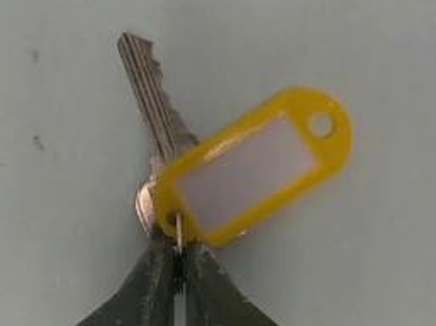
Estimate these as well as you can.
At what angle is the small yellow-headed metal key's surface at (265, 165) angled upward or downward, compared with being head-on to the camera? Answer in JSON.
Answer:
{"direction": "up", "degrees": 4}
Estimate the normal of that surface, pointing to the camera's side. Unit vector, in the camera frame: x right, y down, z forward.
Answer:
[0.01, -0.07, -1.00]
